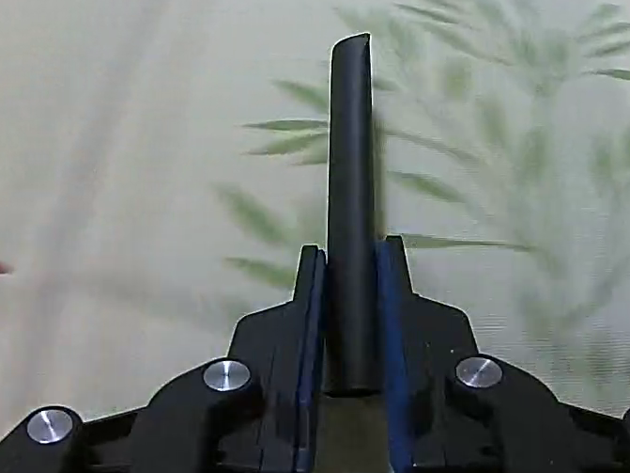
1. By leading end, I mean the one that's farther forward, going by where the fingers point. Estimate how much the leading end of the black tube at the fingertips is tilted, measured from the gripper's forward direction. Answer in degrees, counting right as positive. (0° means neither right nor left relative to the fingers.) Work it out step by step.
Ends: upper (x=350, y=34); lower (x=351, y=395)
Axis, lower to upper (right, down, forward): [0.04, -0.84, 0.53]
Fingers: [0.05, -0.45, 0.89]
Result: 0
